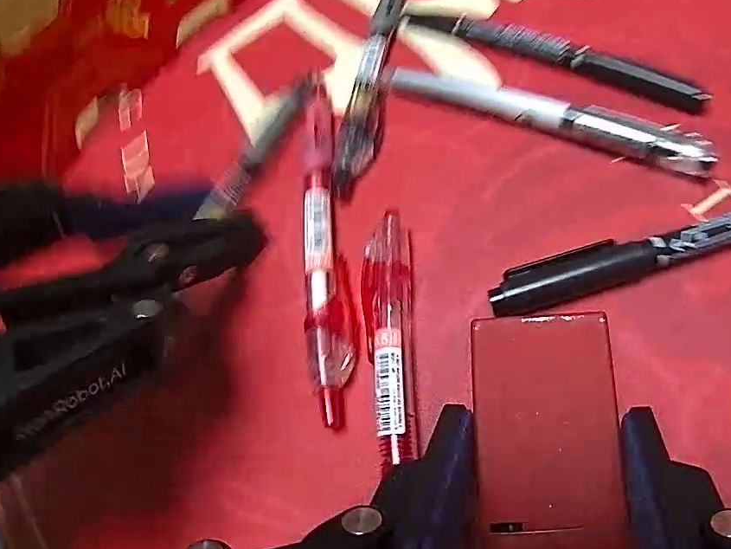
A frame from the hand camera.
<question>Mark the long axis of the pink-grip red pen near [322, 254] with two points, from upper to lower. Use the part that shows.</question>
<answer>[319, 80] and [341, 428]</answer>
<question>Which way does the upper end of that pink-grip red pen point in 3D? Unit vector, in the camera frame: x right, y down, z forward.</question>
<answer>[-0.10, -0.87, 0.47]</answer>
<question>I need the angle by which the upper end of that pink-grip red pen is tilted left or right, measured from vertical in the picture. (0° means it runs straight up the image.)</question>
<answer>4 degrees left</answer>
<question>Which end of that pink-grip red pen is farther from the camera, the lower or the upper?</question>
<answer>the upper end</answer>
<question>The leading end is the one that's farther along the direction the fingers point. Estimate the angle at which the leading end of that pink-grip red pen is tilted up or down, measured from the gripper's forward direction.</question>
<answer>51 degrees up</answer>
